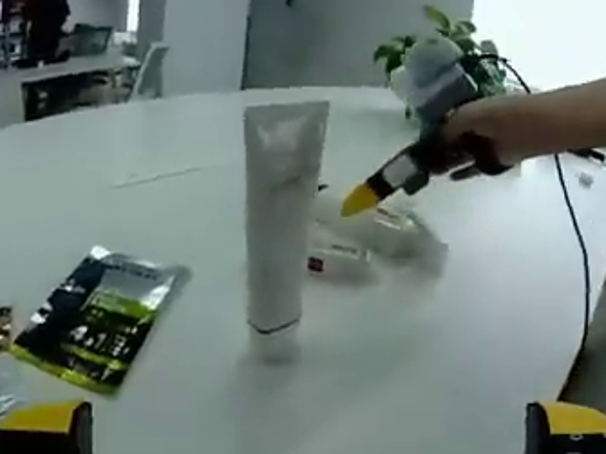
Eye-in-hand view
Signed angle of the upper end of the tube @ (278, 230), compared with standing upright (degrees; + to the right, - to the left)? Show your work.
Ends: upper (287, 99); lower (272, 362)
Axis, lower to upper (right, down, forward): [0.08, -0.88, -0.46]
Up: [0.10, -0.86, -0.50]
Result: -1
